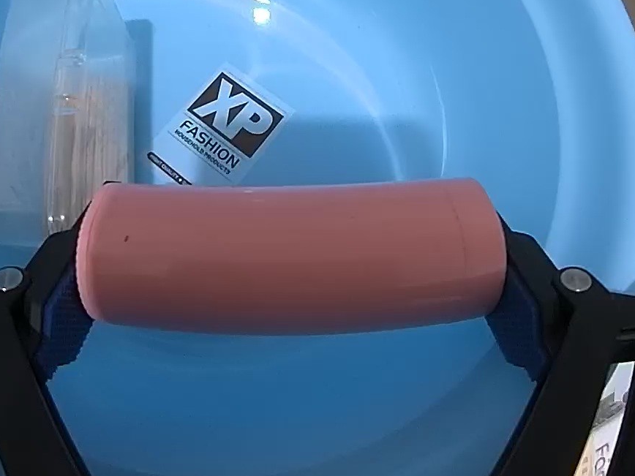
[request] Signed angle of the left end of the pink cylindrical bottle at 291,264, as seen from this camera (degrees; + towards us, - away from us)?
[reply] 3
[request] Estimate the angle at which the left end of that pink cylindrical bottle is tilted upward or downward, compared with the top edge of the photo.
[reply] Downward by 2°
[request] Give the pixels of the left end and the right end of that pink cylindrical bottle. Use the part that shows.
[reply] 76,256 and 504,242
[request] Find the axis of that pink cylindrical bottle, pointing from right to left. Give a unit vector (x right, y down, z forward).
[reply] [-0.99, 0.04, -0.10]
